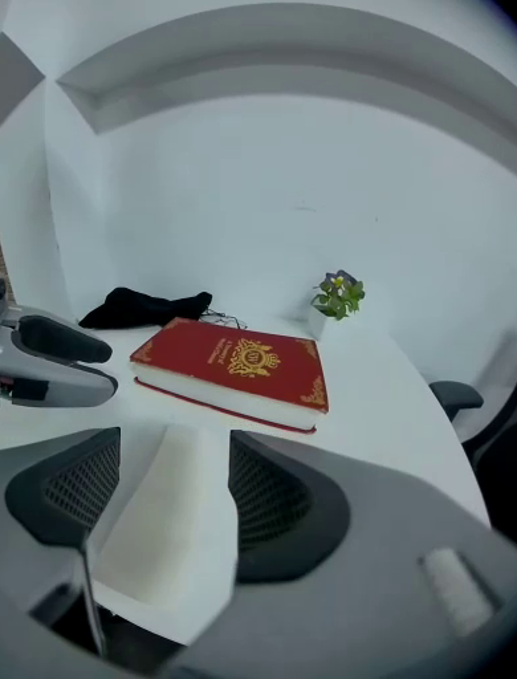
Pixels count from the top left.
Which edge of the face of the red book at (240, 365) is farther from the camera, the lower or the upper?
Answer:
upper
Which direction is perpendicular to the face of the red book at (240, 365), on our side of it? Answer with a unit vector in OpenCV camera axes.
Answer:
(0.15, -0.88, -0.46)
